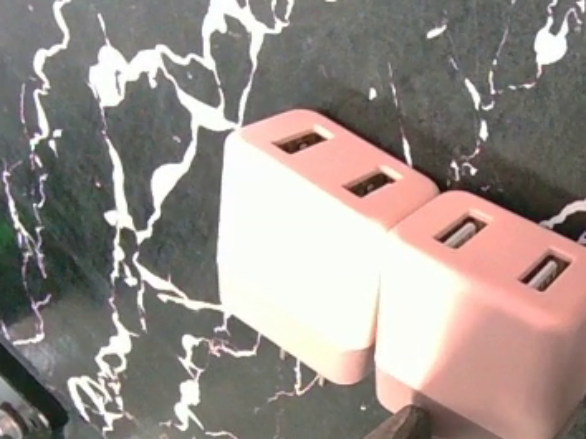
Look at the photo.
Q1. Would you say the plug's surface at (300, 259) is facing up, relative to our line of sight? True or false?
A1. false

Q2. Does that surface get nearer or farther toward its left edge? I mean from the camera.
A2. farther

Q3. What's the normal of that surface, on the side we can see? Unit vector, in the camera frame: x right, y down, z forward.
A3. x=-0.66, y=0.29, z=-0.70

